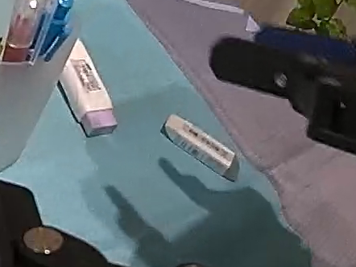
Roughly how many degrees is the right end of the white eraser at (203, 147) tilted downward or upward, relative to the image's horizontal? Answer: 35° down
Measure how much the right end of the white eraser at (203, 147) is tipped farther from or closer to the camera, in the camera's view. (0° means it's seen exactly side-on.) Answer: 5° farther
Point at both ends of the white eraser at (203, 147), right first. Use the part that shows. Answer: (240, 174) and (165, 120)
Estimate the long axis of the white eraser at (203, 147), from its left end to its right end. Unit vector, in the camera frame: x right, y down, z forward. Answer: (0.82, 0.57, 0.04)
